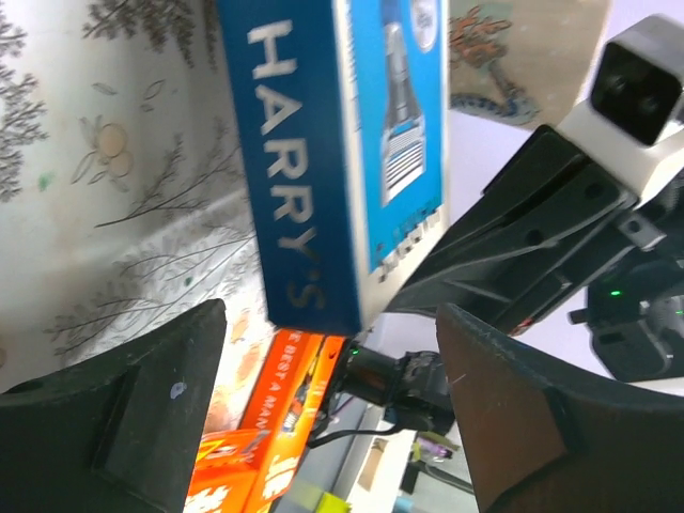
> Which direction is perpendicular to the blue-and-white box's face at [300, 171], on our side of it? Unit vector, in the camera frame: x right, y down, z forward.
x=-0.24, y=0.37, z=-0.90
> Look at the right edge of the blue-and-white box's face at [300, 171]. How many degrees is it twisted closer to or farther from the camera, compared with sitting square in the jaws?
closer by 14°
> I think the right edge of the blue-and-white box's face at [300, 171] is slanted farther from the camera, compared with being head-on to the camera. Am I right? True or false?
false
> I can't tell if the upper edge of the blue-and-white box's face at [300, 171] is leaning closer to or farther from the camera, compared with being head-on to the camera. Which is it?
closer
